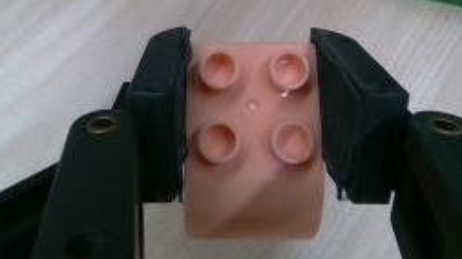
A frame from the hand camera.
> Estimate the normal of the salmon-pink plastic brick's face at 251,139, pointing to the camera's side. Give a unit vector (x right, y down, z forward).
(0.07, -0.09, -0.99)
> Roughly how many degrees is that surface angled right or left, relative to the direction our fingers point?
2° right.
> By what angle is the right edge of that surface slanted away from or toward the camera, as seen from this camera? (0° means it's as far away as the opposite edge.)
7° away.
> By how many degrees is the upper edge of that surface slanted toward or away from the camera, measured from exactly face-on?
4° away.
